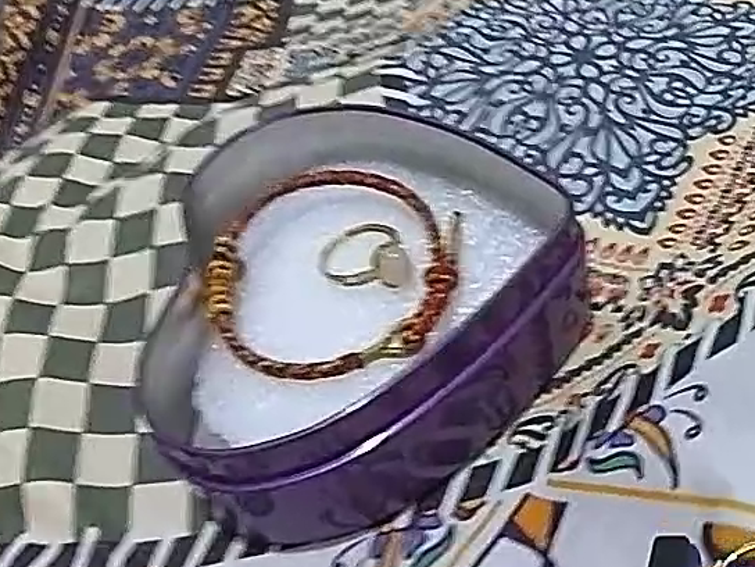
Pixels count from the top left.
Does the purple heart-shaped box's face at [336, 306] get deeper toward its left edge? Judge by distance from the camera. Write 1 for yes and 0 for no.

1

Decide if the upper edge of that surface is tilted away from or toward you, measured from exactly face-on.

Away

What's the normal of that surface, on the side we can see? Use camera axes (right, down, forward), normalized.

(-0.28, -0.65, -0.70)

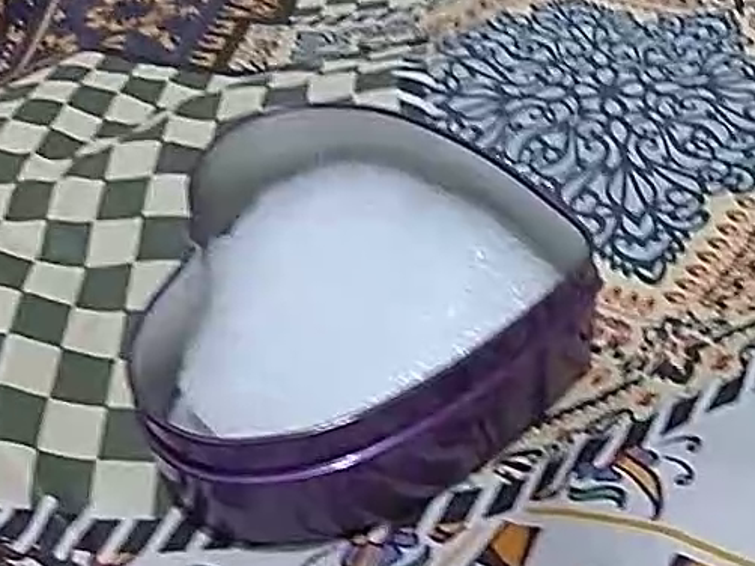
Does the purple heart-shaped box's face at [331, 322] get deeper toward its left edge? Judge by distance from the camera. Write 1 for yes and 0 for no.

1

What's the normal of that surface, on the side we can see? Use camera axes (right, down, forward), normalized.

(-0.13, -0.68, -0.73)

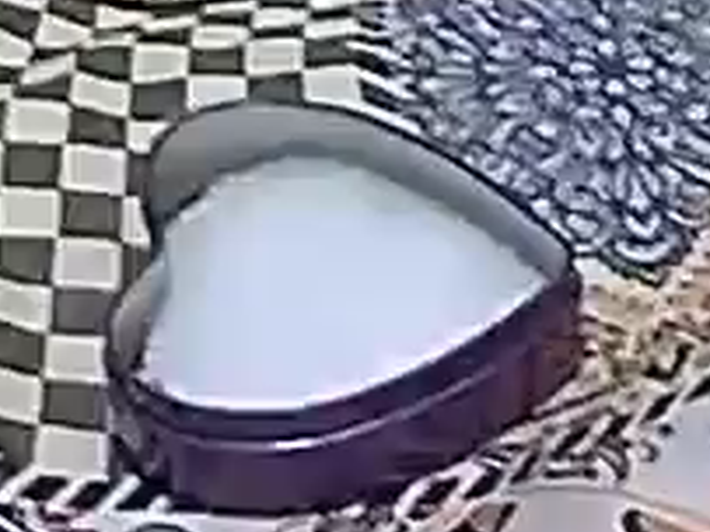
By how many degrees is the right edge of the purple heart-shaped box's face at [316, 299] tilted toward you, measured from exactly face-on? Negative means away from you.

5

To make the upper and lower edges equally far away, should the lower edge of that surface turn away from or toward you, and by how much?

Turn it 43 deg away from me

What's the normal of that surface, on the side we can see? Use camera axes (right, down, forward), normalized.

(-0.06, -0.69, -0.72)

